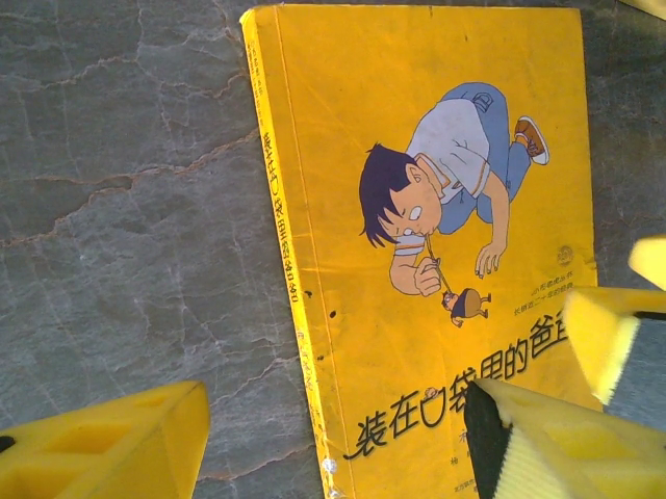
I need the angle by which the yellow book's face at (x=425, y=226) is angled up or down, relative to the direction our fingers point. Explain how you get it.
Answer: Normal (right, down, forward): [0.38, 0.06, -0.92]
Fingers: [0.00, -0.43, 0.90]
Result: 21 degrees up
